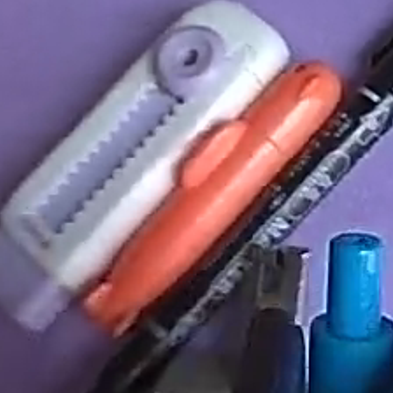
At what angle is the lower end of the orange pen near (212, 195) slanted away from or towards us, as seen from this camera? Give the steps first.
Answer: Ends: lower (97, 323); upper (327, 66)
Axis, upper to lower (right, down, forward): (-0.67, 0.74, 0.00)
Result: 0°
